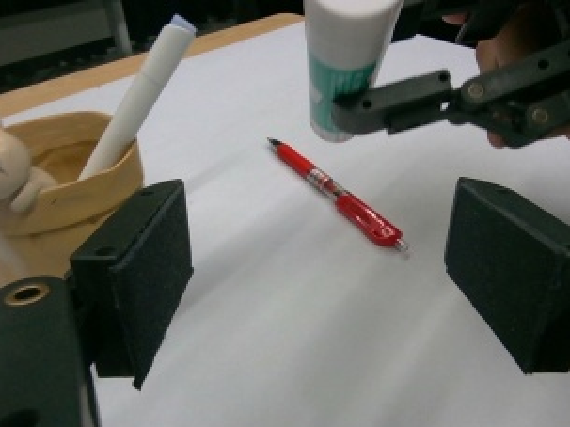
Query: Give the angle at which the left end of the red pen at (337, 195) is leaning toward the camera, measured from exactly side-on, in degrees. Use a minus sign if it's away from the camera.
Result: -37
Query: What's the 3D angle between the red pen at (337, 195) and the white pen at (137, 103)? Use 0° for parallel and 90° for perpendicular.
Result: 86 degrees
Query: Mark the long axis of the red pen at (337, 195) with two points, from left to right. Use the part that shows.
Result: (270, 139) and (404, 251)
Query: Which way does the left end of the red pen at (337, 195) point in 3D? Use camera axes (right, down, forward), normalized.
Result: [-0.55, -0.55, 0.62]
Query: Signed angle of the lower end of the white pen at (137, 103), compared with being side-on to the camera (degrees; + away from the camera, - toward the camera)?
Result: 15
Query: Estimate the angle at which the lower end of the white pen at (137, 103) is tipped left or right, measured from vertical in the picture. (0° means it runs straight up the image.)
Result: 31 degrees left
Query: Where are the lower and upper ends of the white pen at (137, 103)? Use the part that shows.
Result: (89, 184) and (186, 21)
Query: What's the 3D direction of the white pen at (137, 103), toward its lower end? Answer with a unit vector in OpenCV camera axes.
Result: [-0.59, 0.76, 0.27]
